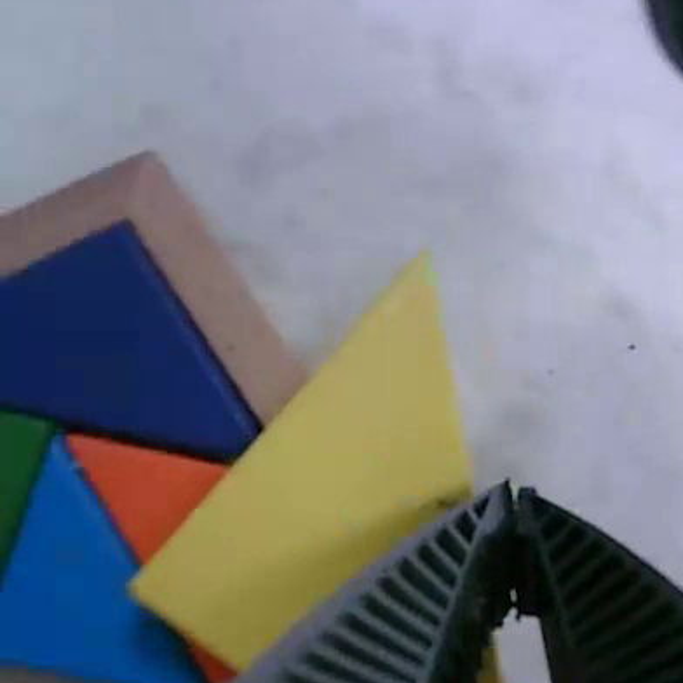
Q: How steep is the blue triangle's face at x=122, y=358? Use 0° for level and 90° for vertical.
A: 3°
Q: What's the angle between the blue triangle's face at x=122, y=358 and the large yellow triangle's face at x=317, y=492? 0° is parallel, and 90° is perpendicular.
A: 13°
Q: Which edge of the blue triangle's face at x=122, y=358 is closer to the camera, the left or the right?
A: The right edge
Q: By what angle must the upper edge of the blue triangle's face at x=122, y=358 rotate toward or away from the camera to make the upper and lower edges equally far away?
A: Turn it toward the camera by 6°
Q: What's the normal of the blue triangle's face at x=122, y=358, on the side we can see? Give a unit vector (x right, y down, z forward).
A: (-0.09, -0.11, -0.99)
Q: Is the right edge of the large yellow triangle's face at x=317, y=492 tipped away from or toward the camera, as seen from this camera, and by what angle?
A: Away from the camera by 6°
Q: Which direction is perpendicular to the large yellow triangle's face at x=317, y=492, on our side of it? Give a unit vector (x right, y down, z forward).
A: (0.13, -0.19, -0.97)
